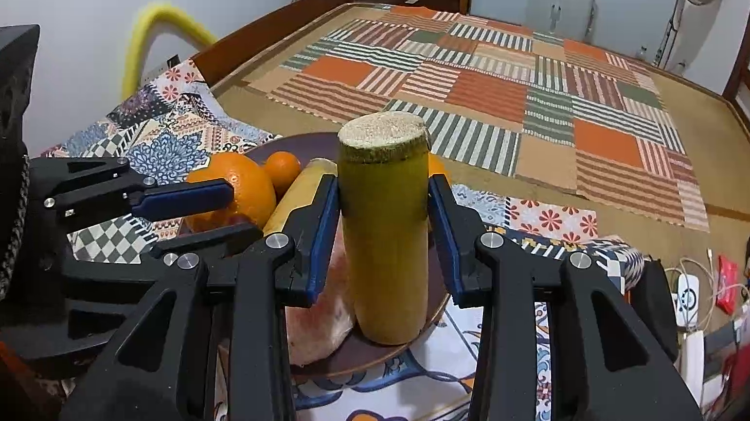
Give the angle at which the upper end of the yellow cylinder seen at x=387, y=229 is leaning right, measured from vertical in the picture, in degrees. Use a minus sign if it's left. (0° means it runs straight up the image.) -2
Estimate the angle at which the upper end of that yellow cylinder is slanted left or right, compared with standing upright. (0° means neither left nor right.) Left by 2°.
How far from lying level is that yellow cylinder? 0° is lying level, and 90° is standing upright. 62°.
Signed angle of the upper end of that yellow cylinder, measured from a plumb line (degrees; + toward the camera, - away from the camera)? -28
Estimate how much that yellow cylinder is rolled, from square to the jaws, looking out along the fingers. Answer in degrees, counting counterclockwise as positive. 3
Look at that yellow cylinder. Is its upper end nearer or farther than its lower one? Nearer.
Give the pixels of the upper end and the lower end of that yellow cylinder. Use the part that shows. x=382, y=112 and x=392, y=344
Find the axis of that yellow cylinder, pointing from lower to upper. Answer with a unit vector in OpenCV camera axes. (-0.05, -0.88, -0.47)
